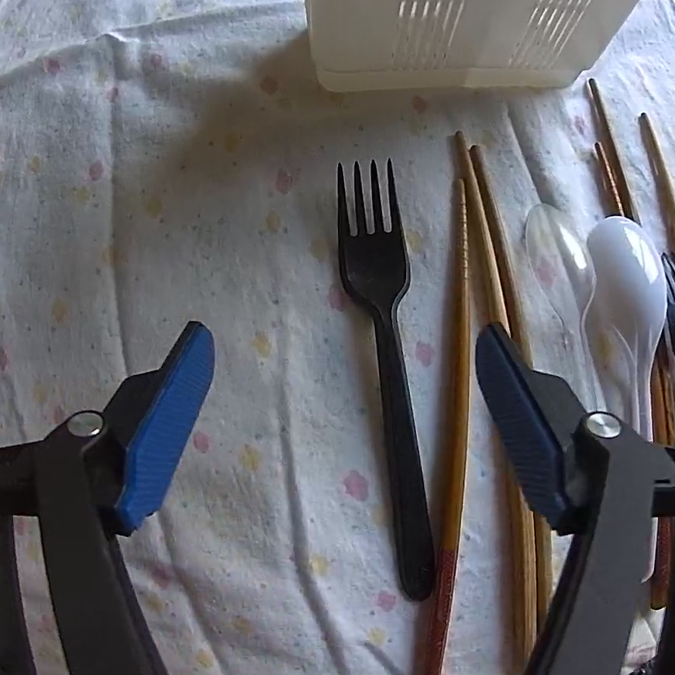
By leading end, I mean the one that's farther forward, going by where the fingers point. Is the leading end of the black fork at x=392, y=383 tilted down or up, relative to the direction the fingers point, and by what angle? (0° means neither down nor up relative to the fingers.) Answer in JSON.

{"direction": "up", "degrees": 54}

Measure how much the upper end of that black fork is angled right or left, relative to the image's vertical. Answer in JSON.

{"direction": "left", "degrees": 8}

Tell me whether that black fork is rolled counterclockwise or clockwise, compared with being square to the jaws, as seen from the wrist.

Counterclockwise.

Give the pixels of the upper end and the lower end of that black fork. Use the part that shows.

x=361, y=160 and x=419, y=602

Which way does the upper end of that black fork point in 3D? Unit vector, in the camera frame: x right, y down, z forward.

[-0.12, -0.99, 0.09]

